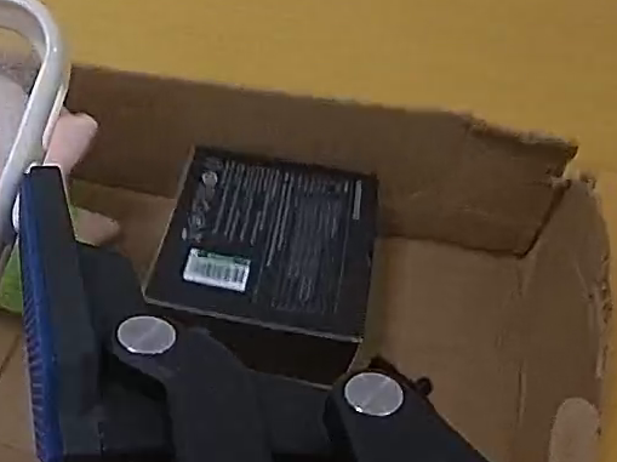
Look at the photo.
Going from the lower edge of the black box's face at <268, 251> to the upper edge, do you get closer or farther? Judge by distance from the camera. Farther
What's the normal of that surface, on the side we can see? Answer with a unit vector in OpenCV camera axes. (0.16, -0.62, -0.77)
